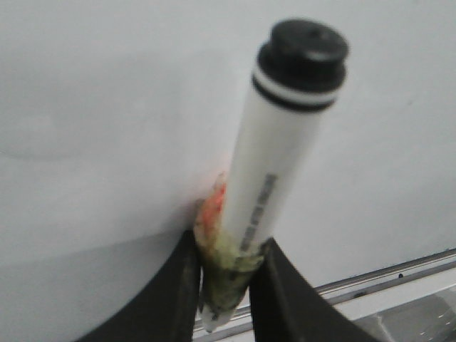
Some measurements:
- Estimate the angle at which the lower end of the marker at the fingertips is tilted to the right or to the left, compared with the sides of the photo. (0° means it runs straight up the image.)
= to the left by 20°
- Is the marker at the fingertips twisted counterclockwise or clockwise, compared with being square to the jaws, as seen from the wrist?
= clockwise
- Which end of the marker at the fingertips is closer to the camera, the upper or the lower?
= the upper end
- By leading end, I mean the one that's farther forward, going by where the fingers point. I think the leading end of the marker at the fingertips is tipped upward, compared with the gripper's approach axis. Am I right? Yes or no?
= no
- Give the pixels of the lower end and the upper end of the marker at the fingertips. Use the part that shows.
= (206, 329) and (317, 22)
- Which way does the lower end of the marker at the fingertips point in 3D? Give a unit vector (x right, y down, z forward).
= x=-0.17, y=0.67, z=0.73
